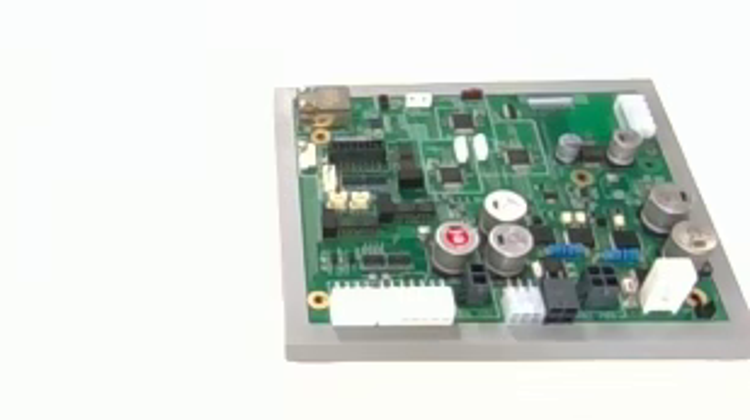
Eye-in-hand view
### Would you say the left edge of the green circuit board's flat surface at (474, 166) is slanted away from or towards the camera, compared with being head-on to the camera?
towards

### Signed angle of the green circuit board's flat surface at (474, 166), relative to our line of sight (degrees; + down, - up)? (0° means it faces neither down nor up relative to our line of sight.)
-44

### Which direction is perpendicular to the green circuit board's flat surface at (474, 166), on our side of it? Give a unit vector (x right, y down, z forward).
(0.11, -0.65, -0.75)

